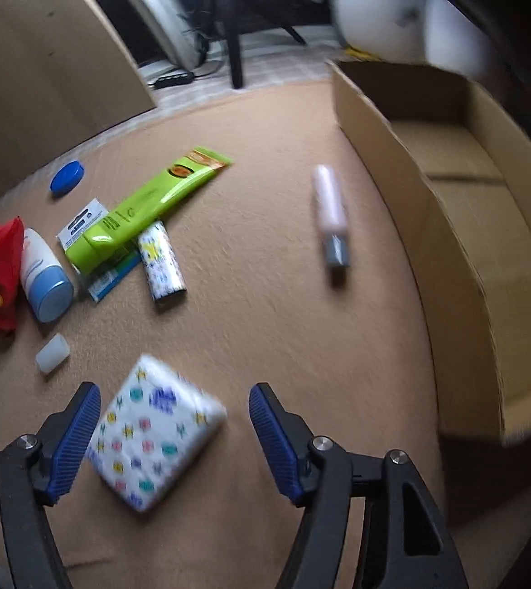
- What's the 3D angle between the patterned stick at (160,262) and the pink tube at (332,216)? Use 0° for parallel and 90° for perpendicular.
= 26 degrees
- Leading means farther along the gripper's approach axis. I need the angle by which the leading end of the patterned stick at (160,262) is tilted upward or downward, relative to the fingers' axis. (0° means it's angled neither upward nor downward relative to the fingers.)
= 47 degrees up
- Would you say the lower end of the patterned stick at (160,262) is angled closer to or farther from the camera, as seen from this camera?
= closer
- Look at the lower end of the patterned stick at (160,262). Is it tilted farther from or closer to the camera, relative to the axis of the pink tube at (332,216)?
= closer
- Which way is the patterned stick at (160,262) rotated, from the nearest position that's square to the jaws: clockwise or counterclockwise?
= CCW
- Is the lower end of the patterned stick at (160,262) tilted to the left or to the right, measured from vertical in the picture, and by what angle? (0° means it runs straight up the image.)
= 16 degrees right
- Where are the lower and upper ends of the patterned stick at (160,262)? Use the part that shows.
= (171,301) and (149,223)
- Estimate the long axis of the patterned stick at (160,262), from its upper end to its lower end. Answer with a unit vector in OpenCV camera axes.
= [0.39, 0.83, -0.41]
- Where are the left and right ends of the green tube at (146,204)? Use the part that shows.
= (74,266) and (223,149)
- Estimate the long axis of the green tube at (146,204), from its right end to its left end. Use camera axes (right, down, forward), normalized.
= [-0.65, 0.66, -0.37]
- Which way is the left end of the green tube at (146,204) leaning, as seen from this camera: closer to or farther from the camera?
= closer
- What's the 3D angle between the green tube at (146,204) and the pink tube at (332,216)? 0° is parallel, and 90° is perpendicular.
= 42 degrees
